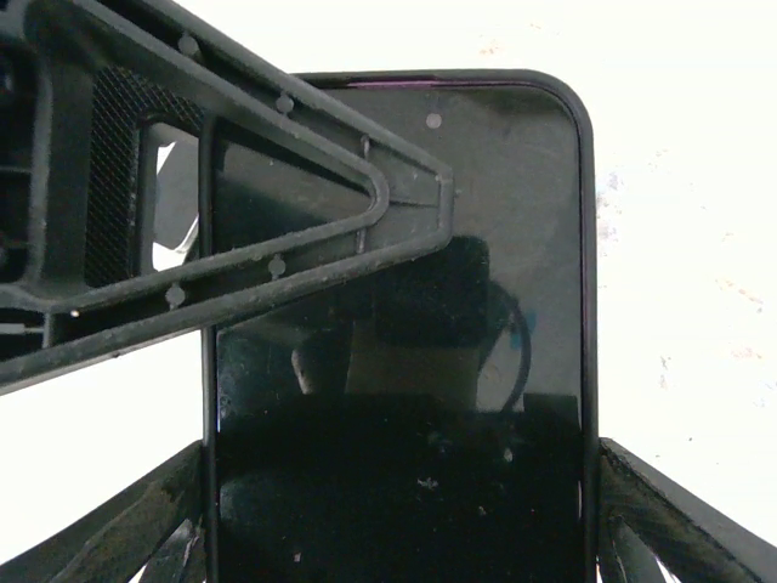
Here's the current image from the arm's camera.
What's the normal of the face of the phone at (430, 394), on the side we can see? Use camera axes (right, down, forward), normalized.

x=-0.05, y=-0.06, z=-1.00

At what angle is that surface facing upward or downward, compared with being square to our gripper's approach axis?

29° upward.

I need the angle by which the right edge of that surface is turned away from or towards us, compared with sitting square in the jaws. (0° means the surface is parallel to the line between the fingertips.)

1° towards us.

